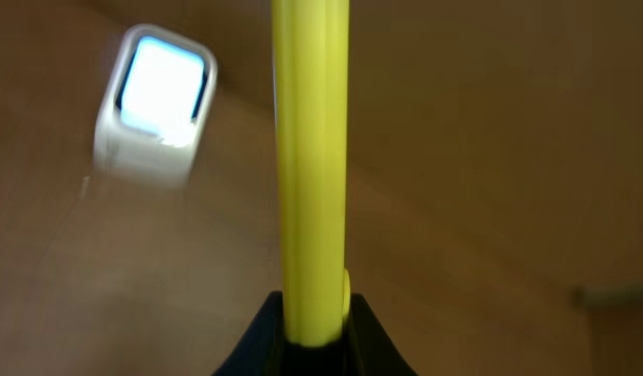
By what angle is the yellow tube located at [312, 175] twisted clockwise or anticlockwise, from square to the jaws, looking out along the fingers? 0°
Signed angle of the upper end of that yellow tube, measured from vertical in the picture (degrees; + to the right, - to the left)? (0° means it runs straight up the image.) 0
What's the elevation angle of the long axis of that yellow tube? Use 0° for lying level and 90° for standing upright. 33°
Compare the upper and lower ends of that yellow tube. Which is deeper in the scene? the lower end
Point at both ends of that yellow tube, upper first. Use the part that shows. [312, 0] and [312, 346]
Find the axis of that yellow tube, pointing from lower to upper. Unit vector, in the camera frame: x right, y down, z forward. x=0.01, y=-0.97, z=-0.25
